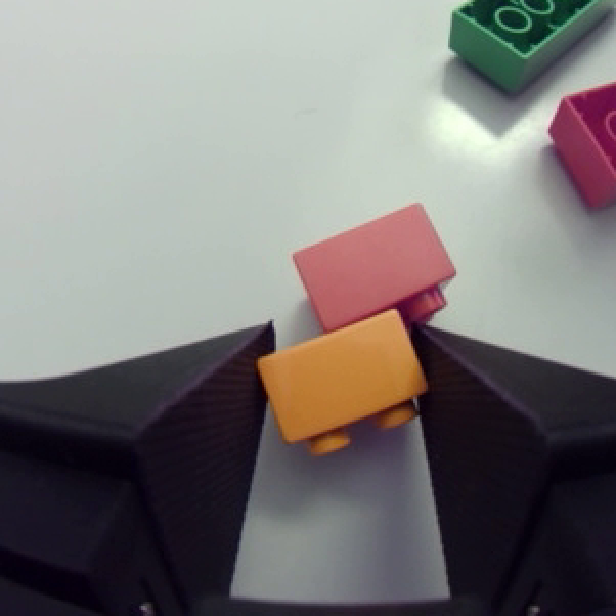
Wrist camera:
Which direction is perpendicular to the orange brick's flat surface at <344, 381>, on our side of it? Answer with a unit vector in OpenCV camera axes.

x=-0.03, y=-0.12, z=-0.99

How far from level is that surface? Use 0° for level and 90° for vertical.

10°

